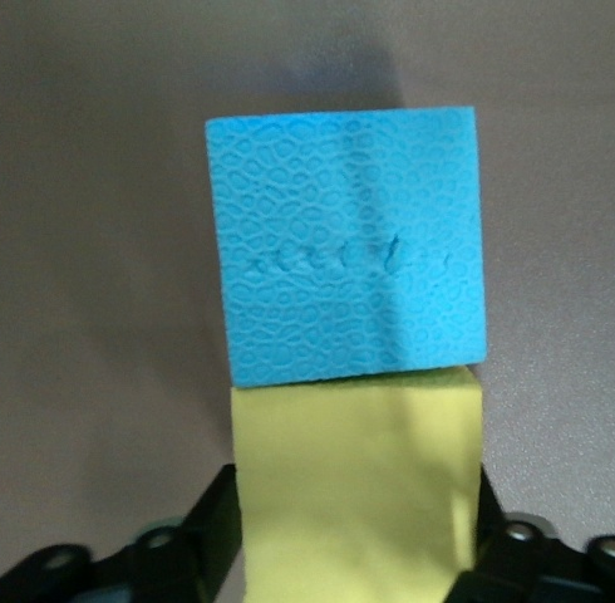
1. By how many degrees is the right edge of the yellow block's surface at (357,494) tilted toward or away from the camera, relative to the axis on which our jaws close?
Away from the camera by 2 deg
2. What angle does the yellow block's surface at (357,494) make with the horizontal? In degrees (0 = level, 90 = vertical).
4 deg
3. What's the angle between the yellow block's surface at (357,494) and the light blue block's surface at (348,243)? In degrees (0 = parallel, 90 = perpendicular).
0 deg
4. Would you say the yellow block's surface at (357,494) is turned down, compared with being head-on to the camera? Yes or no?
Yes
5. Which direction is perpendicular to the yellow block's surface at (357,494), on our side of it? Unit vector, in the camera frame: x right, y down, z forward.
x=-0.12, y=0.11, z=-0.99
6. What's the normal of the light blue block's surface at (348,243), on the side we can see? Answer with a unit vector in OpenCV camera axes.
x=-0.11, y=0.10, z=-0.99
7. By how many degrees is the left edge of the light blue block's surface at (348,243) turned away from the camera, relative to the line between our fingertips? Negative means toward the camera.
-2
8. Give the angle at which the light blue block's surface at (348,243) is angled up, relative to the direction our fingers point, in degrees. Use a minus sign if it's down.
0
